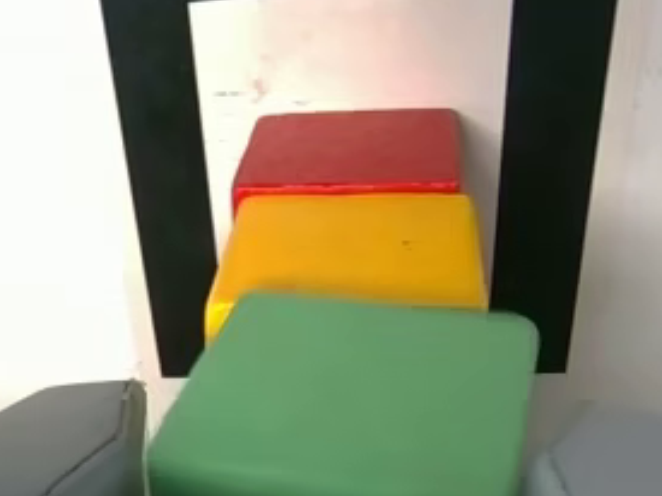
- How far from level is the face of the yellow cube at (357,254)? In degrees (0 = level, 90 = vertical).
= 87 deg
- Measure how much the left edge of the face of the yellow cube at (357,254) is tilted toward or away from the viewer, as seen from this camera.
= Toward the viewer by 1 deg
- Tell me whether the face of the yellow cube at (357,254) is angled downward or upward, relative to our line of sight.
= Upward
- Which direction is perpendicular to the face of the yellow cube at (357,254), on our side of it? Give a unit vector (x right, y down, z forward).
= (-0.01, -0.88, -0.47)
